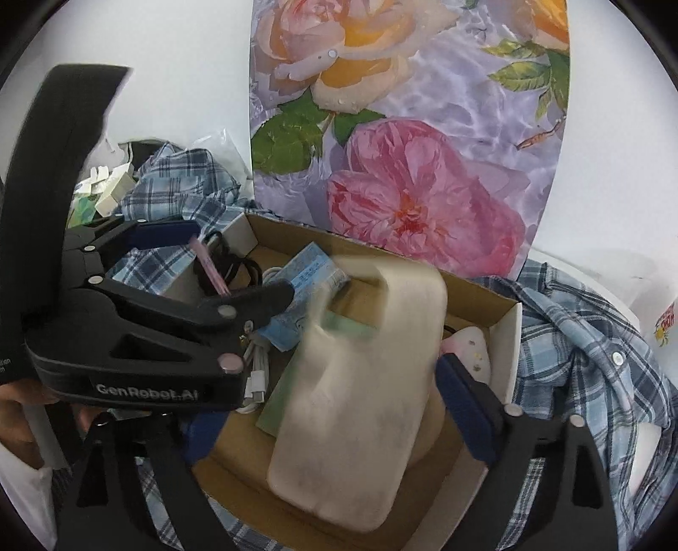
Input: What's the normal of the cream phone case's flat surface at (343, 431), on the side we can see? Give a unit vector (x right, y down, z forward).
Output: (-0.26, -0.51, -0.82)
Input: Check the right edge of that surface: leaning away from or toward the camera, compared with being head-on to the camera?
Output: Toward
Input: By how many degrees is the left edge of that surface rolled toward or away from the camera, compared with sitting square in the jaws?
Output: Away by 15°
